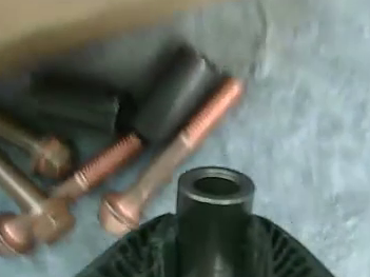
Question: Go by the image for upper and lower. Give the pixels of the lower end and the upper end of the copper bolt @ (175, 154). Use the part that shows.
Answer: (106, 230) and (241, 81)

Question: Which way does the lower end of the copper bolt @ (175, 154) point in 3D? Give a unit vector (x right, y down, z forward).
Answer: [-0.65, 0.73, 0.20]

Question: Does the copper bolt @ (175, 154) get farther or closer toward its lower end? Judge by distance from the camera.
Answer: Farther

